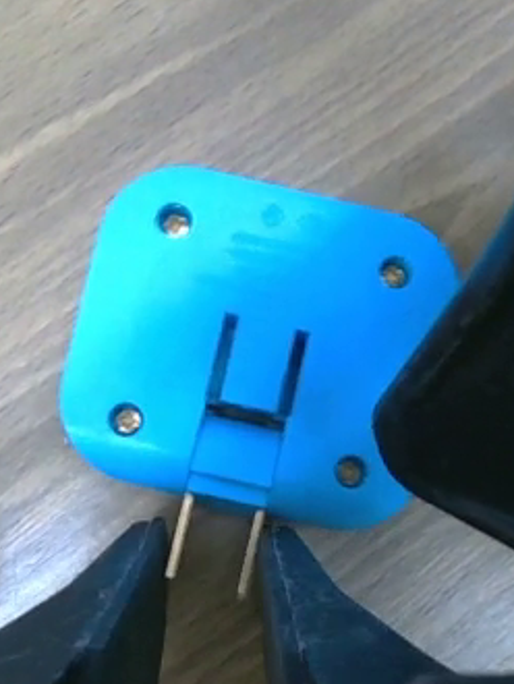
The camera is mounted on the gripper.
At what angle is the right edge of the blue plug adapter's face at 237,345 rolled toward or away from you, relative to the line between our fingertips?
4 degrees away.

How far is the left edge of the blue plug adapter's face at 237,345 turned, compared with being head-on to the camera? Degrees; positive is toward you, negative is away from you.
3

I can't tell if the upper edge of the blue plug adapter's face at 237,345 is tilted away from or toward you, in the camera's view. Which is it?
Away.

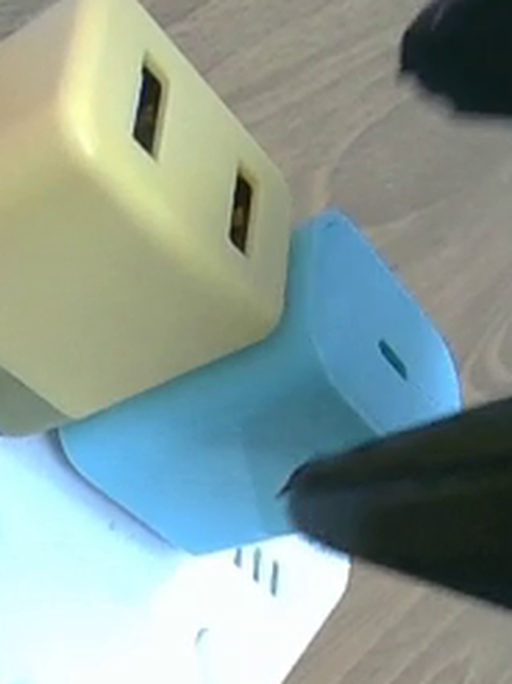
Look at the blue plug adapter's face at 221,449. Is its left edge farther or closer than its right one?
Farther.

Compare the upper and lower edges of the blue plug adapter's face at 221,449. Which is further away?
Lower.

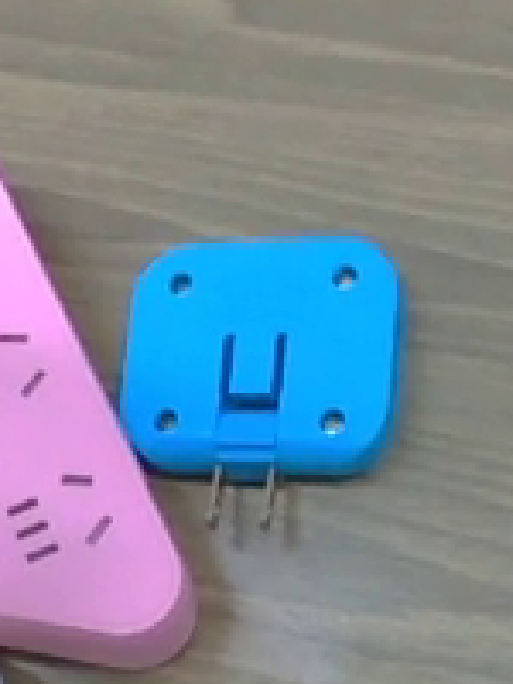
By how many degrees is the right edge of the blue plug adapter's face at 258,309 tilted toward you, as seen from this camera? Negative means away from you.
13

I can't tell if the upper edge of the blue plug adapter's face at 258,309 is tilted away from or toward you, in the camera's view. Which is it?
Away.

